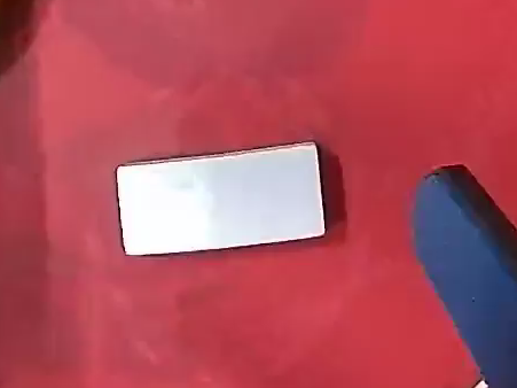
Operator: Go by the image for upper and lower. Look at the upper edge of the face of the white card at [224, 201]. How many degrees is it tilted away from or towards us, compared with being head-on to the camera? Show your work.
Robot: Normal (right, down, forward): x=-0.01, y=0.11, z=-0.99
Result: towards us by 7 degrees
